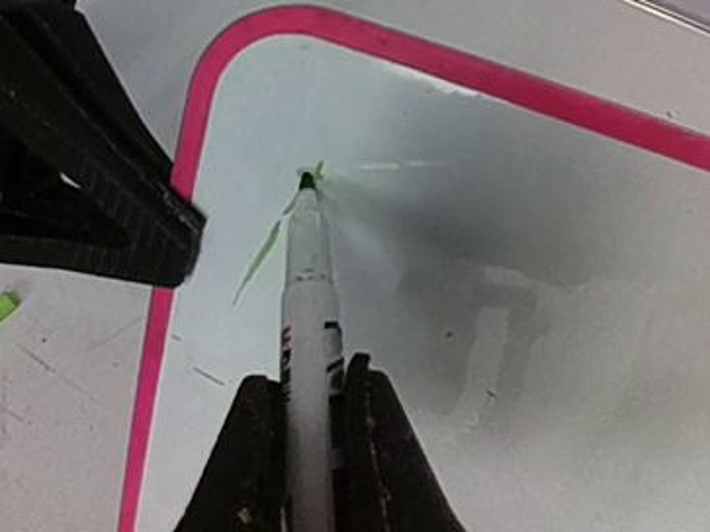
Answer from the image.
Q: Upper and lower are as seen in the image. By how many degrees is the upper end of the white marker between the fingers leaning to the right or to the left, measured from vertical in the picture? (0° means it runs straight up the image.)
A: To the left by 2 degrees.
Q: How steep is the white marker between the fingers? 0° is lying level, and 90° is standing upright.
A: 29 degrees.
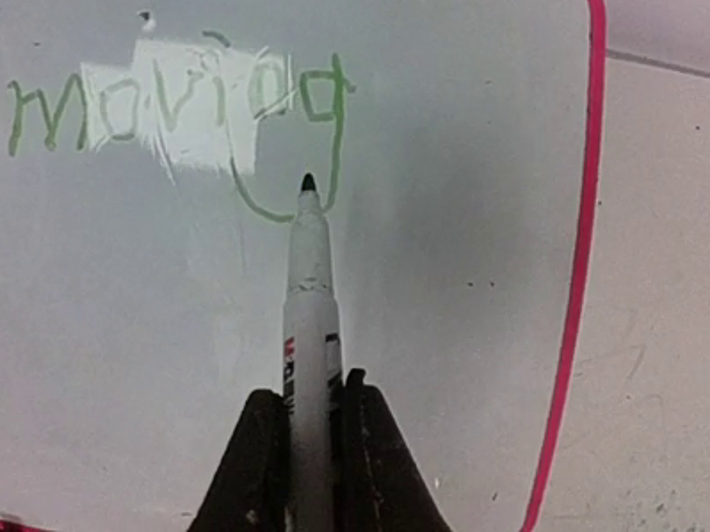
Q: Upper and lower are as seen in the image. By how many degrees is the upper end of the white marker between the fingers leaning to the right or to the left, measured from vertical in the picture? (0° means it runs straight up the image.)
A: 0 degrees.
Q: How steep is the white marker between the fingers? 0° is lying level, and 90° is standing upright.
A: 17 degrees.
